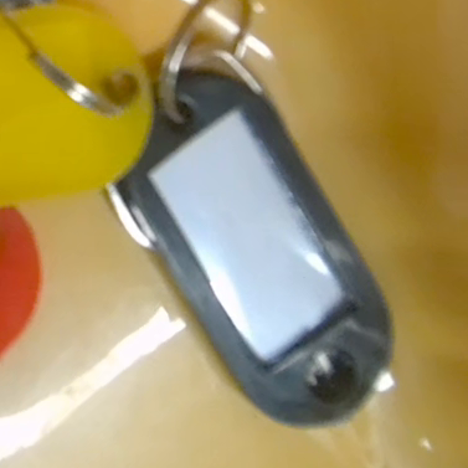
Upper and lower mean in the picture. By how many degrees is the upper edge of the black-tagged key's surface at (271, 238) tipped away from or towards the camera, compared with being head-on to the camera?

18° towards.

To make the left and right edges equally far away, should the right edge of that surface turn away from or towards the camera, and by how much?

Turn it 31° towards the camera.

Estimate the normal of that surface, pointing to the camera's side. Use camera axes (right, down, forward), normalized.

(0.47, 0.27, -0.84)

